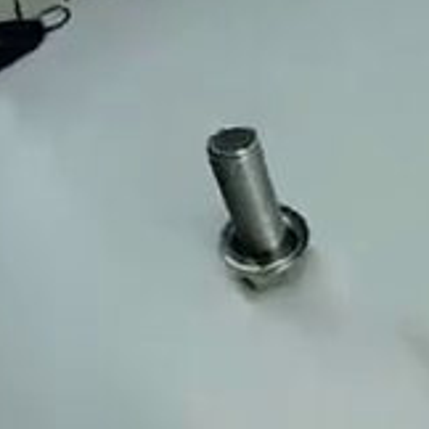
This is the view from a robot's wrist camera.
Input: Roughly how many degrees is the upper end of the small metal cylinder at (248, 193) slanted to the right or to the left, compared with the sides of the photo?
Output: Left by 18 deg
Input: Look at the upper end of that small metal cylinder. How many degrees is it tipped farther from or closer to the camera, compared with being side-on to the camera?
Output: Closer by 40 deg
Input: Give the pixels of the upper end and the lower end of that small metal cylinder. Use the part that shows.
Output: (227, 128) and (270, 258)
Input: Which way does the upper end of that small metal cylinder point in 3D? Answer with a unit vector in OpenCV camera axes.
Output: (-0.30, -0.70, -0.65)
